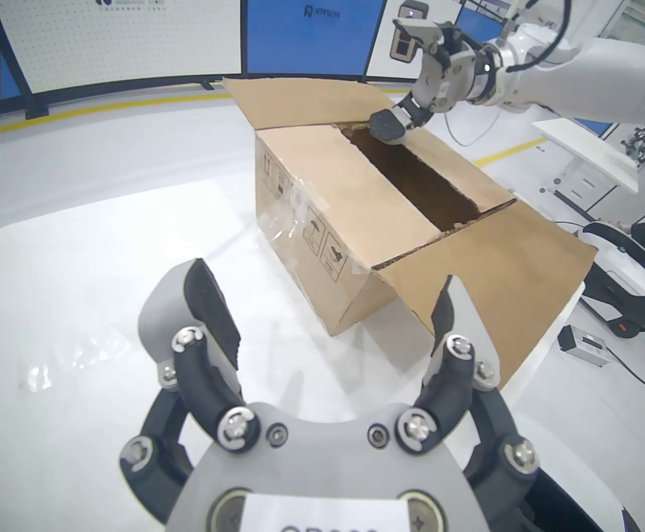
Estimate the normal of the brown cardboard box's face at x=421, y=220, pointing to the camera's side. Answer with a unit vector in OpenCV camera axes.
x=0.17, y=-0.56, z=-0.81
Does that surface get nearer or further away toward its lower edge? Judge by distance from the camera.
Nearer
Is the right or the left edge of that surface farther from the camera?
The right edge
